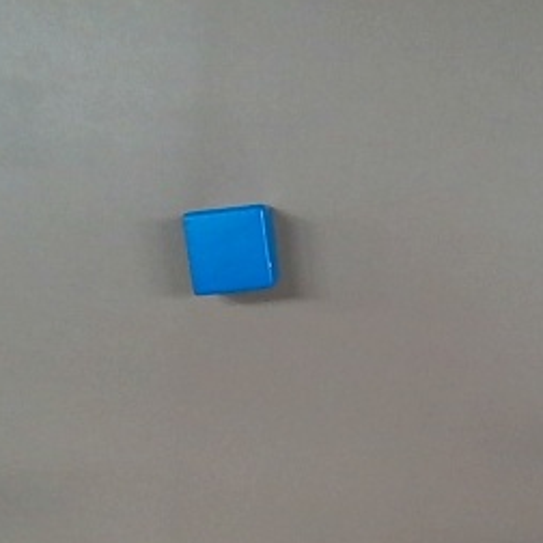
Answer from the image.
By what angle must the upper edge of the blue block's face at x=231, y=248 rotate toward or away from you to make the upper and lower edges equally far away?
turn it away from me by 4°

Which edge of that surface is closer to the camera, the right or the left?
right

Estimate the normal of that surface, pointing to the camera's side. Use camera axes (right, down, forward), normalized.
x=-0.13, y=0.09, z=-0.99

